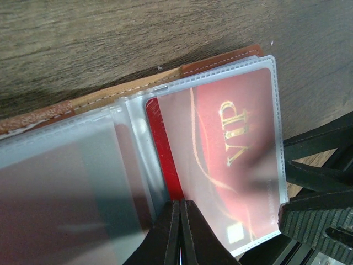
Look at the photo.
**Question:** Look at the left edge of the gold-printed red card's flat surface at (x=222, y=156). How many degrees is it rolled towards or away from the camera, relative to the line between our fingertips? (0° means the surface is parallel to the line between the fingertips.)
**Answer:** 20 degrees towards the camera

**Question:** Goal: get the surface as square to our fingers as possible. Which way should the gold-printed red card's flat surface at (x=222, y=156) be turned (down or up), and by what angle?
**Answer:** Turn it 10 degrees down

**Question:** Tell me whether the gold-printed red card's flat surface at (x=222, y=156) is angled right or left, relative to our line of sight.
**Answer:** Right

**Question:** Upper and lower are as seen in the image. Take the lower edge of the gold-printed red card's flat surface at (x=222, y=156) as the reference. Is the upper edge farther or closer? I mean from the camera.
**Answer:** Closer

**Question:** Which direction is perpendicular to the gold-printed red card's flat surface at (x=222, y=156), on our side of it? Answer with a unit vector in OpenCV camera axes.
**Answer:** [0.33, 0.23, -0.92]

